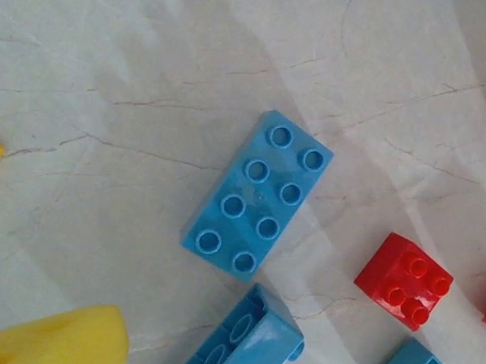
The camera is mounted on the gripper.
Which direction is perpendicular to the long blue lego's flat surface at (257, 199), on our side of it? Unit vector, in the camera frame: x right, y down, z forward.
(0.13, 0.11, -0.99)
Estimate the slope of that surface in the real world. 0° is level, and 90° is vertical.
0°.
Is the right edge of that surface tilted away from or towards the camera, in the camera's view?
Away.
